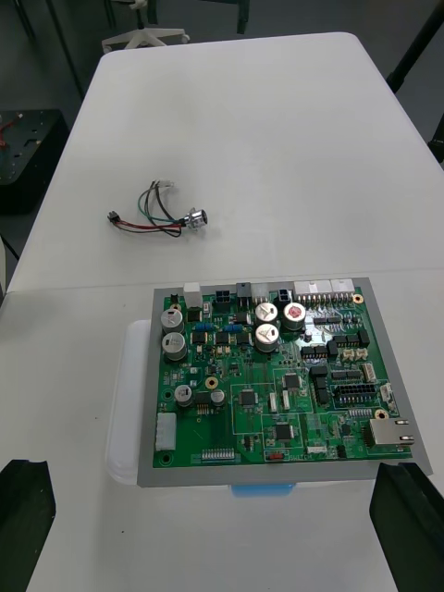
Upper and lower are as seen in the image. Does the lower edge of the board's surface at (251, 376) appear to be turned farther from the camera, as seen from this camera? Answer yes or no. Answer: no
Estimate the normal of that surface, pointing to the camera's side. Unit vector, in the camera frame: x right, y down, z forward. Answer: [-0.05, -0.57, -0.82]
